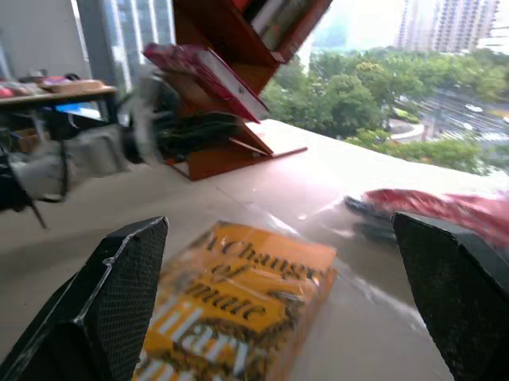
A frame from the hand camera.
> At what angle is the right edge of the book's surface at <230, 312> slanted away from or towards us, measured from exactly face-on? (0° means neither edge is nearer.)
towards by 3°
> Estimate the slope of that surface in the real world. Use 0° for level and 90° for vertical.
3°
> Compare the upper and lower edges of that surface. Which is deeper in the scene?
upper
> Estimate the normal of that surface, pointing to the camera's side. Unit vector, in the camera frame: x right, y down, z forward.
[0.00, -0.91, -0.41]
